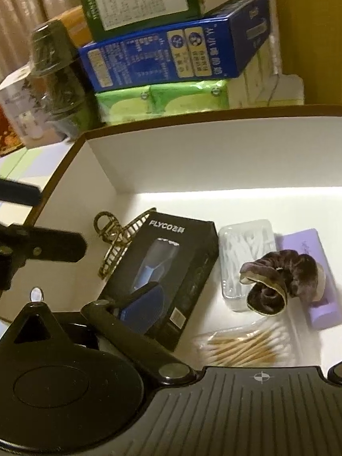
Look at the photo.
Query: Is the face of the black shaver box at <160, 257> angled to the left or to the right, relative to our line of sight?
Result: Left
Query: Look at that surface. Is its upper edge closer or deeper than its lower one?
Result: Deeper
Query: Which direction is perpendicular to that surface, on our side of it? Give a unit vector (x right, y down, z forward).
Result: [-0.33, -0.60, -0.73]
